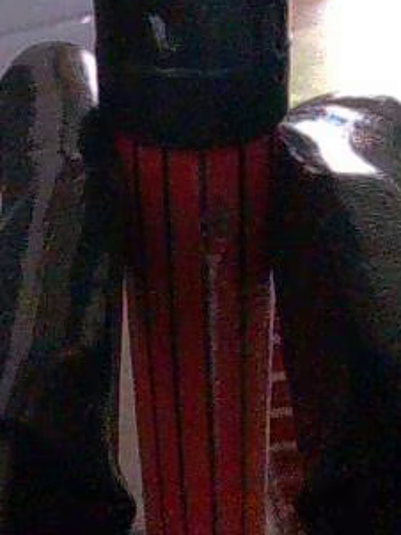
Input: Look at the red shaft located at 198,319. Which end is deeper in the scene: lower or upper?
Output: the lower end
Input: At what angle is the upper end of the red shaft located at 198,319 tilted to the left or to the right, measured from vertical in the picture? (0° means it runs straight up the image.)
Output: 3 degrees to the left
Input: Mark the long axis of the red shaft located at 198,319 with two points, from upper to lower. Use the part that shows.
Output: 189,133 and 210,534
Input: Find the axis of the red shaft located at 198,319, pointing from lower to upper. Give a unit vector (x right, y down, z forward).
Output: (-0.04, -0.82, -0.58)
